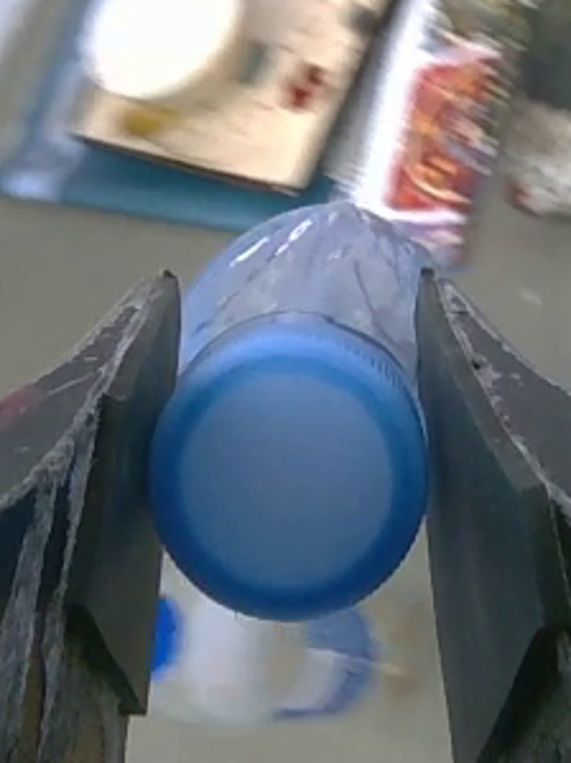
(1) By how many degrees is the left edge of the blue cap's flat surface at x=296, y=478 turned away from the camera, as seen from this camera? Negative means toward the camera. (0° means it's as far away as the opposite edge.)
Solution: 4
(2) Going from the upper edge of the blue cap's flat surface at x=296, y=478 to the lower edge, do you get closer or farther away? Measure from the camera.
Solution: farther away
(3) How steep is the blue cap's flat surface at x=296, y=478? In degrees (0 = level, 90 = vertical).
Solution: 34°
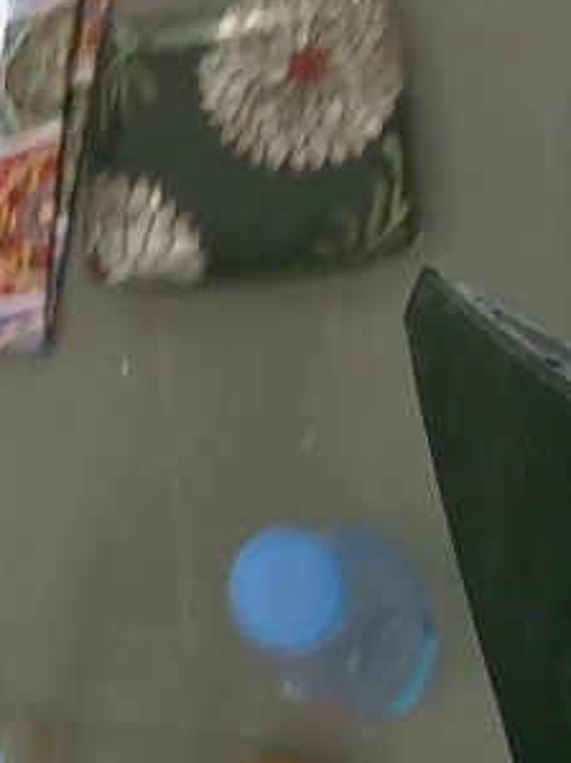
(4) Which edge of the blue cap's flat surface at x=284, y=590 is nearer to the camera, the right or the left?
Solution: the right edge
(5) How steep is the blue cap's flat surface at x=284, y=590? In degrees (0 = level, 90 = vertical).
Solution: 2°
